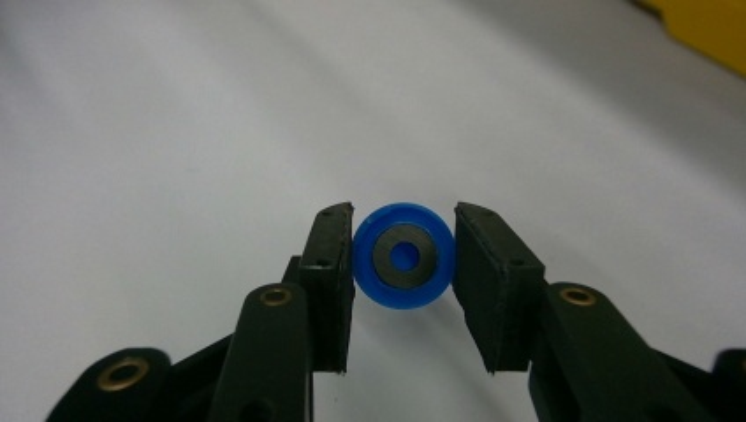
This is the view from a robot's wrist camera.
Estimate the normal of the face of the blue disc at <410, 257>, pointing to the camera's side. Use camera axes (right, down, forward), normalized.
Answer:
x=-0.04, y=-0.16, z=-0.99
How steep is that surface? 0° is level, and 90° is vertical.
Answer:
14 degrees
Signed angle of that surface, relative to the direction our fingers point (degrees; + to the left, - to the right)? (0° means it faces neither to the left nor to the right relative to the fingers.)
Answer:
3
